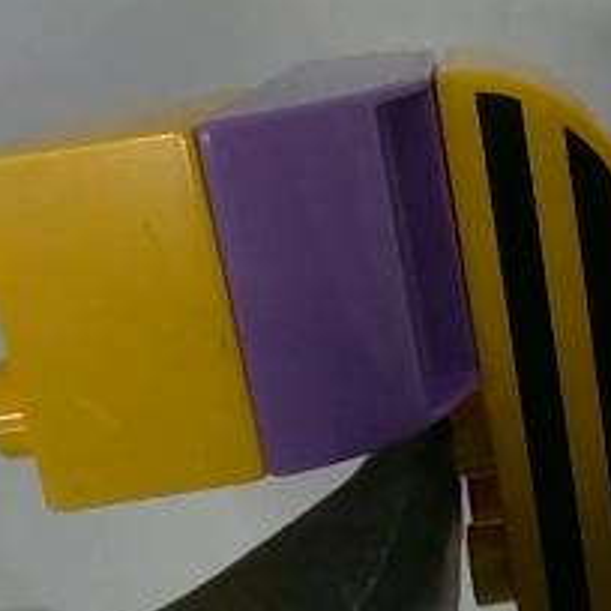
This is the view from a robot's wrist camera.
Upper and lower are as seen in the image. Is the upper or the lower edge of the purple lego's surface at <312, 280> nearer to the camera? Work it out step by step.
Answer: Normal (right, down, forward): (0.17, 0.17, -0.97)
Result: upper
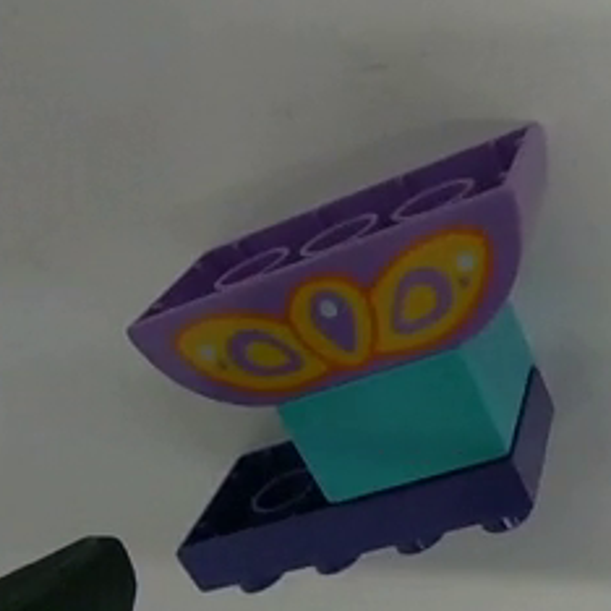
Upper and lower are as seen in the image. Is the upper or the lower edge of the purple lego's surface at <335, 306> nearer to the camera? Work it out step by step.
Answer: Normal (right, down, forward): (-0.28, 0.40, -0.87)
Result: upper
